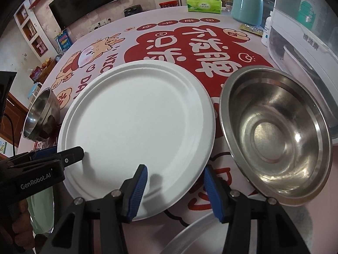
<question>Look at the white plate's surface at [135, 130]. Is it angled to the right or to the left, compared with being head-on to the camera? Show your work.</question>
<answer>Normal (right, down, forward): x=-0.15, y=-0.44, z=-0.89
Result: Left</answer>
